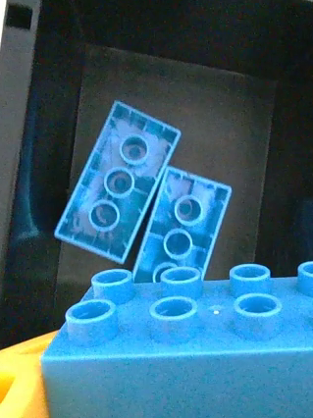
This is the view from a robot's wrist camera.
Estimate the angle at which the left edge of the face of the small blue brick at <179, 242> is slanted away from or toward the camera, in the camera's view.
Toward the camera by 6°.
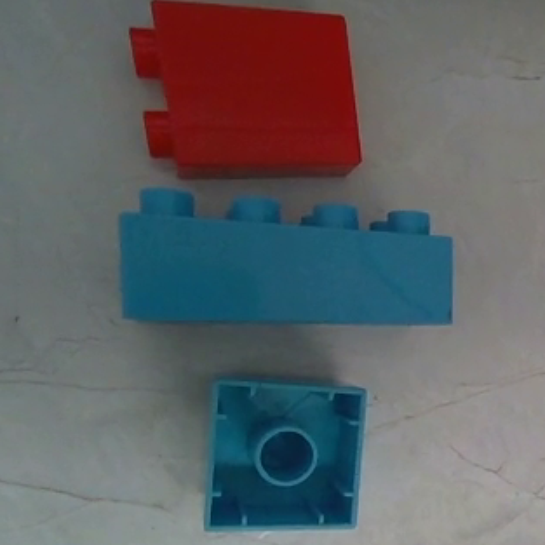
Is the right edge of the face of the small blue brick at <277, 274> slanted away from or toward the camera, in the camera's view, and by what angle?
Away from the camera by 7°.
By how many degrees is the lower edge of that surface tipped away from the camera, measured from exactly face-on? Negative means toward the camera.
-3
